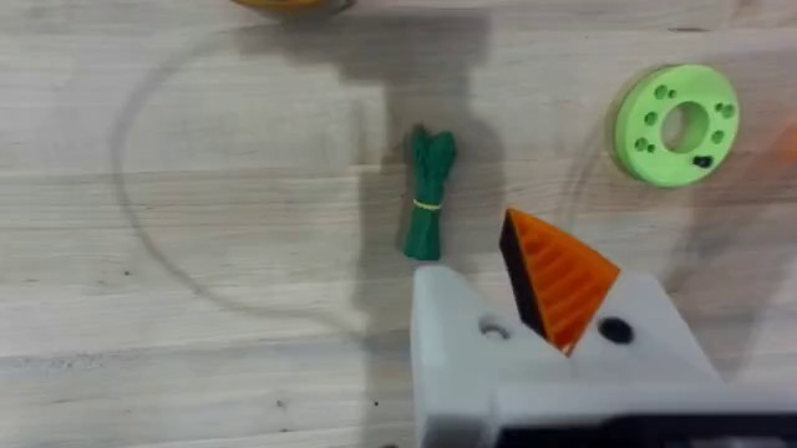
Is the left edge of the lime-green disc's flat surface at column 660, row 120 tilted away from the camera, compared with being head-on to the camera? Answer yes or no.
No.
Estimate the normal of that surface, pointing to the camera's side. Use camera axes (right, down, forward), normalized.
x=0.08, y=0.22, z=-0.97
